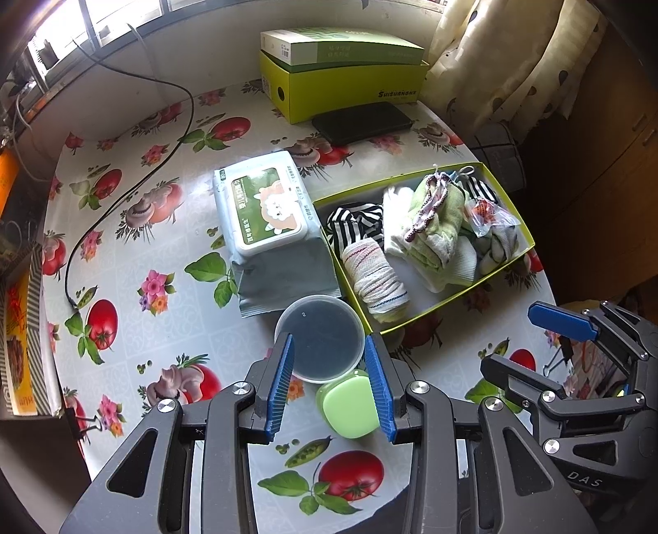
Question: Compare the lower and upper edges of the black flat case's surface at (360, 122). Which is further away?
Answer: Upper.

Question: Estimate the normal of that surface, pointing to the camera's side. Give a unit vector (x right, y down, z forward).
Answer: (0.06, -0.34, -0.94)

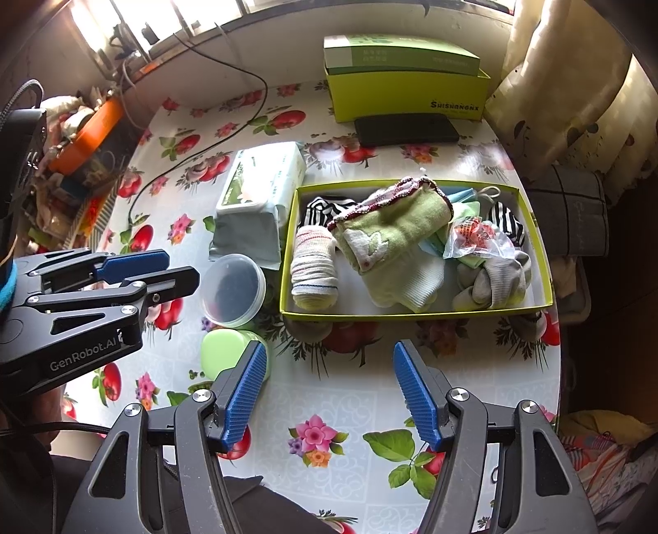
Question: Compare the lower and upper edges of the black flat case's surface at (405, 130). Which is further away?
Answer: Upper.

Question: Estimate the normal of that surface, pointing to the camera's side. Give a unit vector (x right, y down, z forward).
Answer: (-0.18, -0.39, -0.90)

